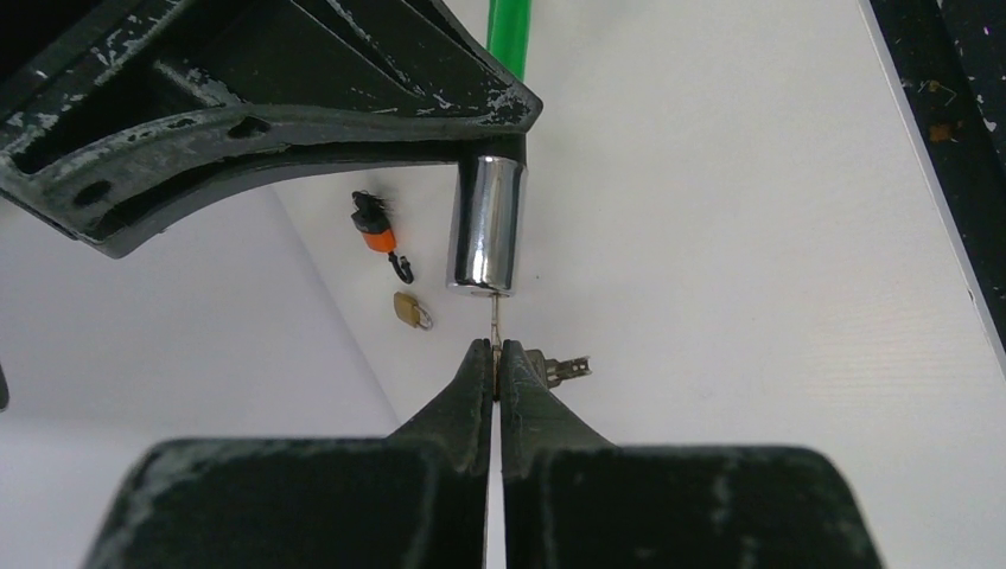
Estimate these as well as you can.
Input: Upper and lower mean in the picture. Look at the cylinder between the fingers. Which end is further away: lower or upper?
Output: upper
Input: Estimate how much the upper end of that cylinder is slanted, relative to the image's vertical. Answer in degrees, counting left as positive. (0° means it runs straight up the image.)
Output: -5
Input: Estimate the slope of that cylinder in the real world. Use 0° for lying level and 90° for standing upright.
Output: 34°
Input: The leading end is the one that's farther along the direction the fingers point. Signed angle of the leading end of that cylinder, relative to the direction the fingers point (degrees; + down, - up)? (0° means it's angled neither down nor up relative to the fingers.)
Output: -31
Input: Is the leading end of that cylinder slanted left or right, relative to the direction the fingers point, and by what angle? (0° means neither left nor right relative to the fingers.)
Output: right by 5°
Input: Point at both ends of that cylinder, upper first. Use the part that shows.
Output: <492, 156> and <480, 296>
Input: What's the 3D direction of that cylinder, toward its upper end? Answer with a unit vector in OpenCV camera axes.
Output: x=0.08, y=-0.99, z=0.14
